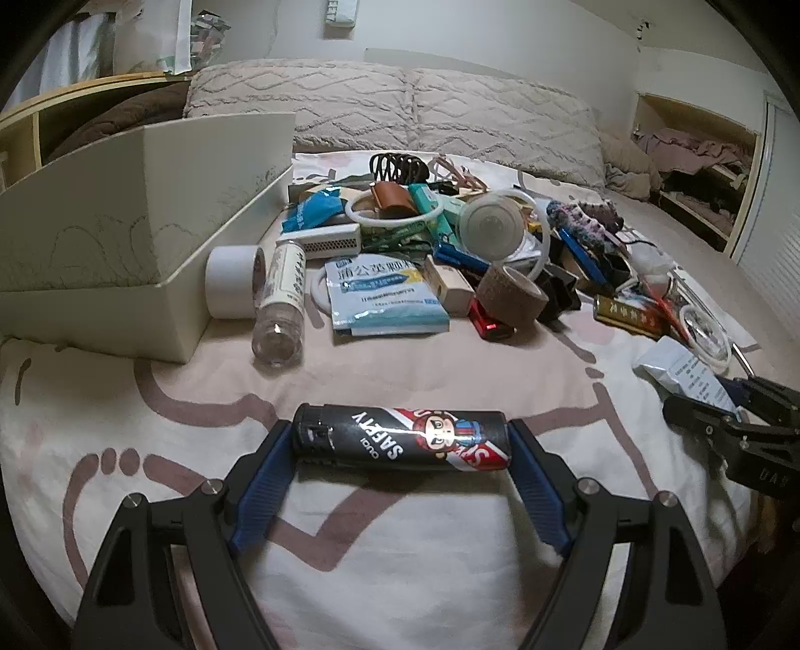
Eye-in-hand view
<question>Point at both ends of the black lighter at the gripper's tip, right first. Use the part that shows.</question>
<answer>(512, 441) and (290, 431)</answer>
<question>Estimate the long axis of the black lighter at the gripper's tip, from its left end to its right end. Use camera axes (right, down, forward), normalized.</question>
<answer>x=1.00, y=0.04, z=-0.02</answer>
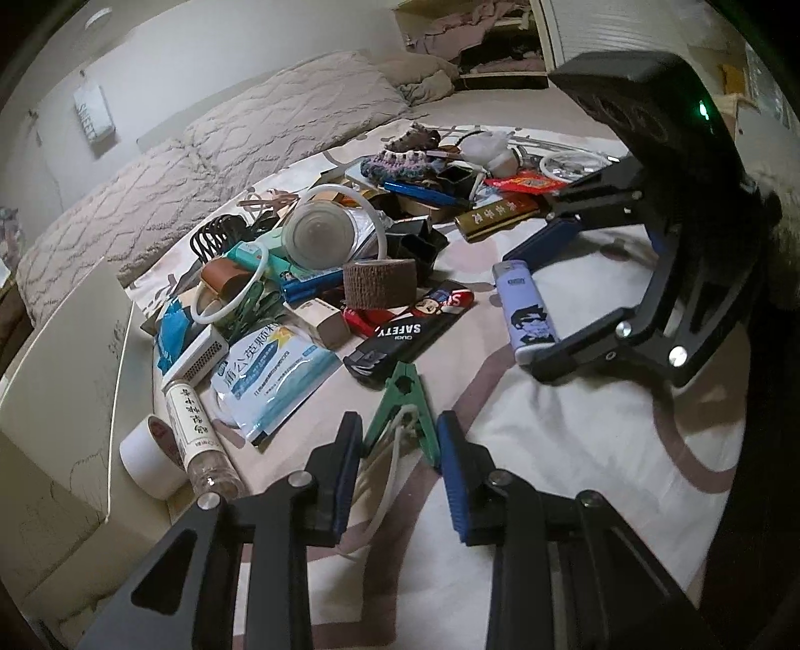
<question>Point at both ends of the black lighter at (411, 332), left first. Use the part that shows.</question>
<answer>(353, 377) and (469, 287)</answer>
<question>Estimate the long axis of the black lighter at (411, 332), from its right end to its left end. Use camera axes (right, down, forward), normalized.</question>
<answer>x=-0.75, y=0.57, z=-0.32</answer>
